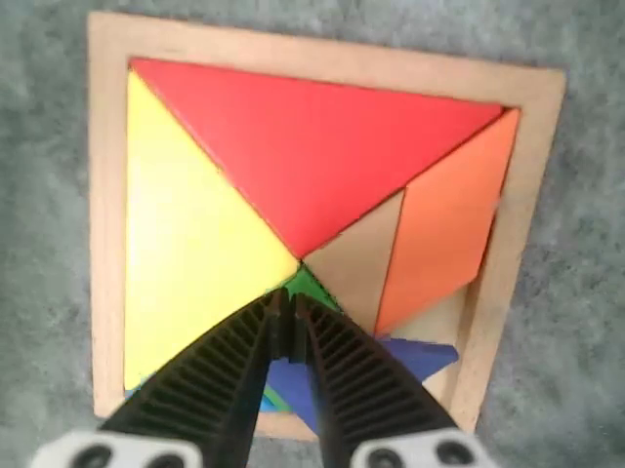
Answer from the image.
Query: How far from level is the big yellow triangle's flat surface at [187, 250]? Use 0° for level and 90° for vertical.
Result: 1°.
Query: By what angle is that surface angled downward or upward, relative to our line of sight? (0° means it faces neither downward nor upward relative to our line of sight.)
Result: Down by 19°.
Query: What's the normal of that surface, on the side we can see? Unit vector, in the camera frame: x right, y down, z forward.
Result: x=-0.04, y=0.27, z=-0.96
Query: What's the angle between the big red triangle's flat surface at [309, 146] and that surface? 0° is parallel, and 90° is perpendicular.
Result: 1°.
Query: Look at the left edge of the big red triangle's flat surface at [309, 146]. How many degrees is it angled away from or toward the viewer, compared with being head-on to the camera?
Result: Away by 2°.
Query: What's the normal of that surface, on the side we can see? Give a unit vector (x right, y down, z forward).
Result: x=-0.02, y=0.27, z=-0.96
